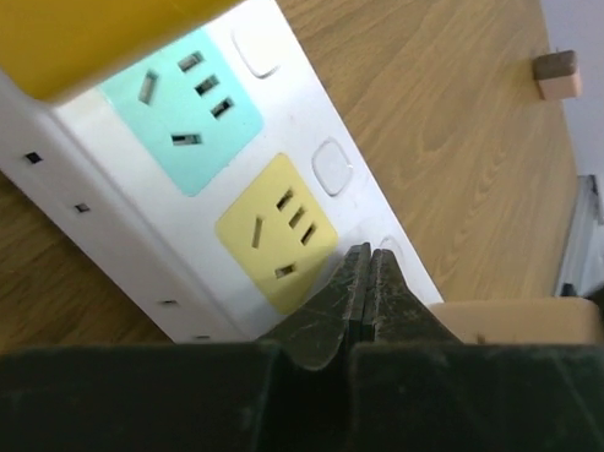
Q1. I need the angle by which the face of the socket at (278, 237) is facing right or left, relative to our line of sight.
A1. 45 deg right

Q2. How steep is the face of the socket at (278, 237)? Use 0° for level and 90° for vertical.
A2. 4 deg

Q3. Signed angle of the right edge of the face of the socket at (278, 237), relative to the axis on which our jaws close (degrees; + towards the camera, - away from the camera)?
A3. -58

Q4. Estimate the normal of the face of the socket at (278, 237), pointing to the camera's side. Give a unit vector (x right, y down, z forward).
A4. [0.74, -0.10, -0.67]

